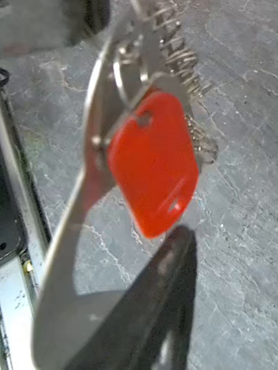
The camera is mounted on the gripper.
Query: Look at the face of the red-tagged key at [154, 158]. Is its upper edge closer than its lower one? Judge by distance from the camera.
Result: yes
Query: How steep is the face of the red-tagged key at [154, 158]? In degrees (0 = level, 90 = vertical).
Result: 66°
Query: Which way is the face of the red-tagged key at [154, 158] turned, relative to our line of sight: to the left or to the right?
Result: to the right
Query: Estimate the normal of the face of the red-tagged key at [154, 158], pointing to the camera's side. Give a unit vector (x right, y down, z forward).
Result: (0.33, 0.52, -0.79)
